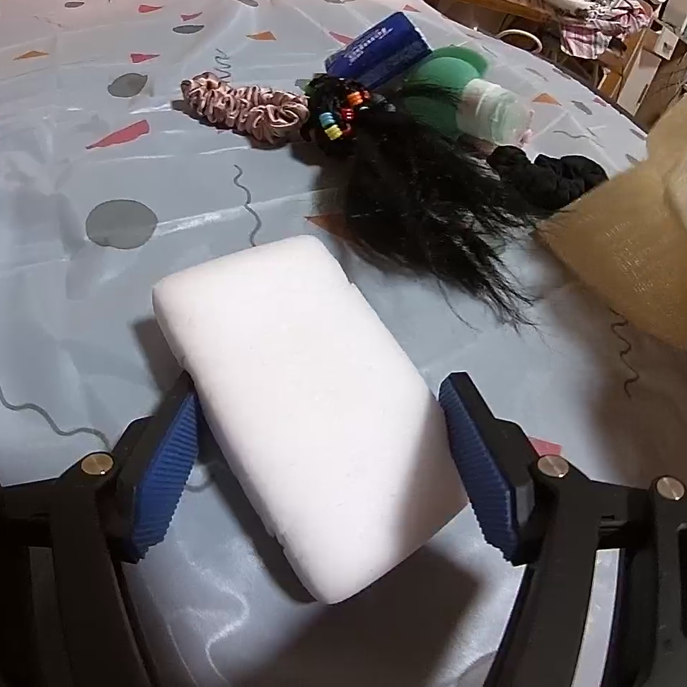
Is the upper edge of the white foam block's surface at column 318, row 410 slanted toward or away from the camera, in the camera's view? Away from the camera
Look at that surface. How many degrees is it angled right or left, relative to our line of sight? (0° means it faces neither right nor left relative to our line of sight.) 10° right
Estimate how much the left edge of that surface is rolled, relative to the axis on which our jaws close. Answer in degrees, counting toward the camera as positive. 10
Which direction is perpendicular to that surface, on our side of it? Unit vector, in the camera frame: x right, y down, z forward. [0.22, -0.40, -0.89]
